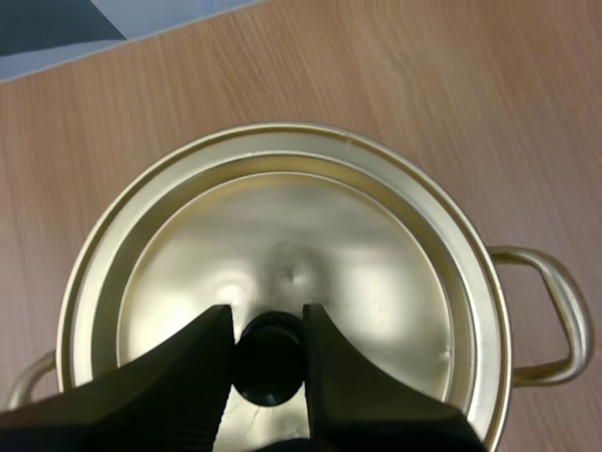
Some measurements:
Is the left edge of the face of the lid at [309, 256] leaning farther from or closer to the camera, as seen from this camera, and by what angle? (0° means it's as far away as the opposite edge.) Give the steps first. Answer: Normal (right, down, forward): (-0.12, -0.08, -0.99)
Result: farther by 5°
